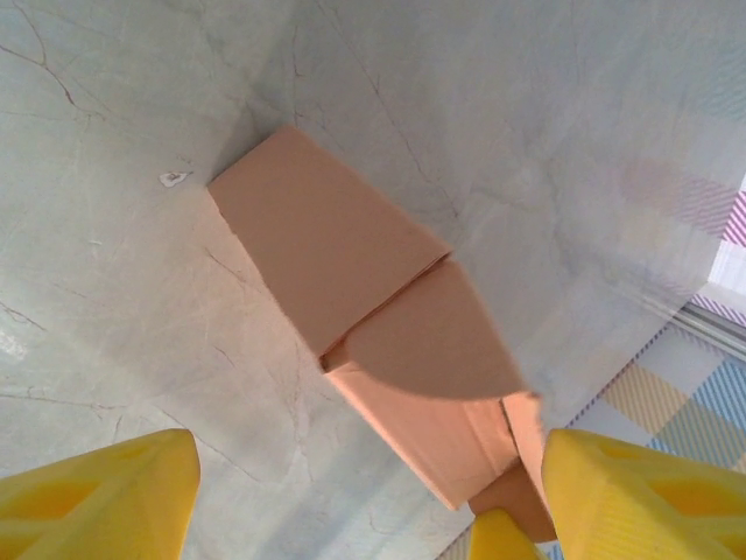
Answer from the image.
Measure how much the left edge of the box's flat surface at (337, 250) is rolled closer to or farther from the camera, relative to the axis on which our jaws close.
20° farther
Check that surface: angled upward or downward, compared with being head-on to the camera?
up
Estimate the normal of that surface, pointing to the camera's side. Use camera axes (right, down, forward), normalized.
(-0.33, -0.49, -0.80)
